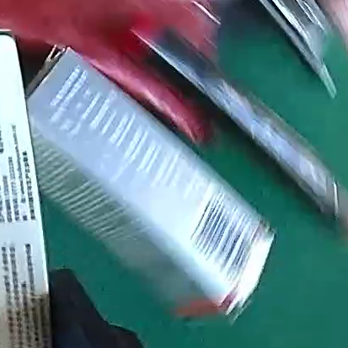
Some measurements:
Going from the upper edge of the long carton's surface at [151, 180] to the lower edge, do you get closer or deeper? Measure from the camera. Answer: Closer
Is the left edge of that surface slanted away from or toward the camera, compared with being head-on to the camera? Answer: Toward the camera
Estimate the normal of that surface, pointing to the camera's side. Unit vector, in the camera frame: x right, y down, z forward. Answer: (0.55, -0.21, -0.81)
